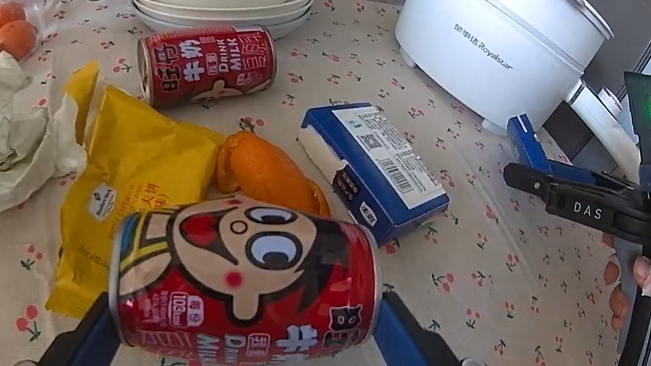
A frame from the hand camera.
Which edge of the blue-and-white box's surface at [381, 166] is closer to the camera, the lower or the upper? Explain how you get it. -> Normal (right, down, forward): x=0.35, y=-0.62, z=-0.71
Result: Lower.
